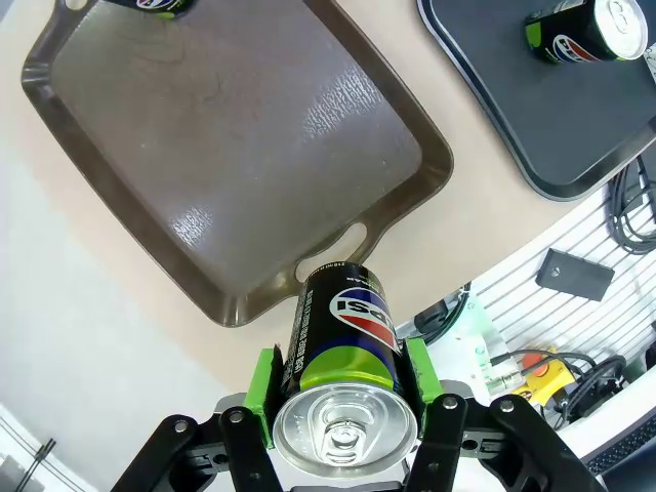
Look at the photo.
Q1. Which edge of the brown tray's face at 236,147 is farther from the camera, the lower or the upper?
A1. Lower.

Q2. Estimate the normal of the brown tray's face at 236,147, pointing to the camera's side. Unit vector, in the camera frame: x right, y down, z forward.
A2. (-0.07, 0.40, -0.91)

